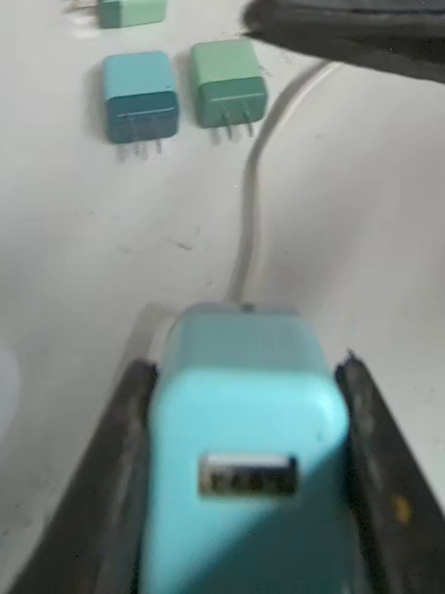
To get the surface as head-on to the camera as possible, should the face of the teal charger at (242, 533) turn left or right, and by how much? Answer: Turn it 4 deg left
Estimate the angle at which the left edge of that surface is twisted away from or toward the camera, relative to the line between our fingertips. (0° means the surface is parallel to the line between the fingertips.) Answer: 3 deg toward
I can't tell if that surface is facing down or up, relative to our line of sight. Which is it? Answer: Down
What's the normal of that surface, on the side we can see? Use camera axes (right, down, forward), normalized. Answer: [0.03, 0.27, -0.96]
